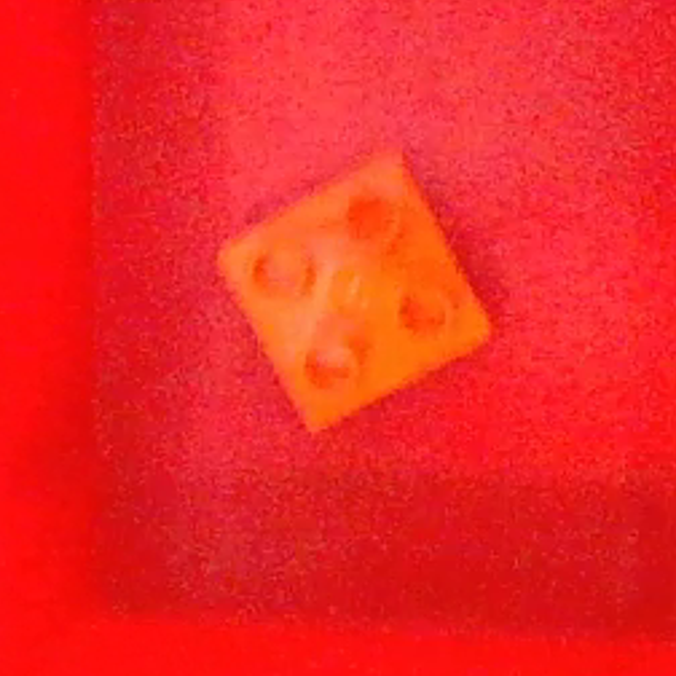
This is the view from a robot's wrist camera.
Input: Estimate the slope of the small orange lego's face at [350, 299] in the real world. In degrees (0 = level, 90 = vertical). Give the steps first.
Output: Normal (right, down, forward): [-0.05, 0.07, -1.00]
Up: [-0.10, 0.09, -0.99]
Result: 3 degrees
